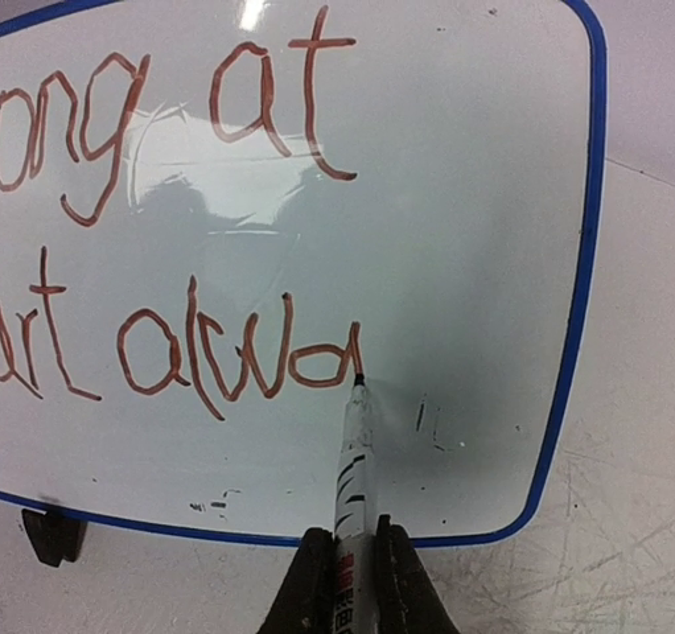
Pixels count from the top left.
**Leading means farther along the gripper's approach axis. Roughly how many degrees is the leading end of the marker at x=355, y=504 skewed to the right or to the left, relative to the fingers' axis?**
2 degrees to the right

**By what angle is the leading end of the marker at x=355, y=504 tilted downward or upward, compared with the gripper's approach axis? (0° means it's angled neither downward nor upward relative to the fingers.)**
6 degrees downward

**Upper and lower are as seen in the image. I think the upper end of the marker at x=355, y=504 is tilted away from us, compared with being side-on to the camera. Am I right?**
yes

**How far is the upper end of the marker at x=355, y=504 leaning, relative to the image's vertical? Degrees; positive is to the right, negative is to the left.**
1

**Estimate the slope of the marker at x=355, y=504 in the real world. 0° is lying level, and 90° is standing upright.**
32 degrees

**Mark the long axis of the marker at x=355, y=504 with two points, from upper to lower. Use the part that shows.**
x=358, y=375 and x=352, y=633

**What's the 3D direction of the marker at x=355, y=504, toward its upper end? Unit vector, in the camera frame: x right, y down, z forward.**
[0.05, -0.34, 0.94]

